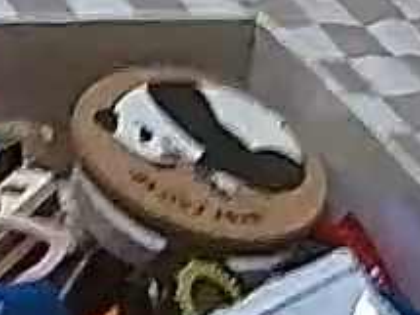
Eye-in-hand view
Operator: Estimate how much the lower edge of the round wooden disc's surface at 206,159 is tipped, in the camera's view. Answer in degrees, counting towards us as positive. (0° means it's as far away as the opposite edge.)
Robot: 53
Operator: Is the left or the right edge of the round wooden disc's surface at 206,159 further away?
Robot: Right
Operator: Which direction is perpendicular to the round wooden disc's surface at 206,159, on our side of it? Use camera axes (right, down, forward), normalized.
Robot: x=0.30, y=-0.76, z=-0.57
